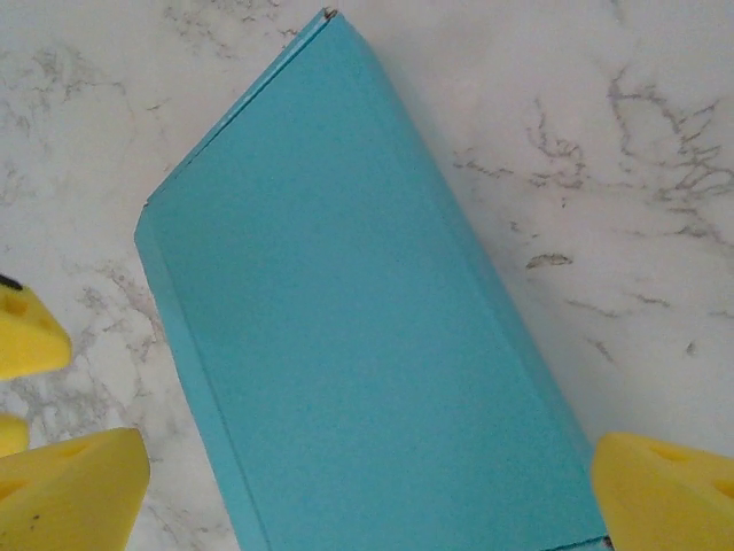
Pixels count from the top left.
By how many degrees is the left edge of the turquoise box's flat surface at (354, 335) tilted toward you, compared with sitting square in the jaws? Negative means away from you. -28
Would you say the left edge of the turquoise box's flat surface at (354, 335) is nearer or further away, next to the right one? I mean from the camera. Further away.
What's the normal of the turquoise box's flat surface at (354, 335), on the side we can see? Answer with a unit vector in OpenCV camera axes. (-0.48, -0.02, -0.88)
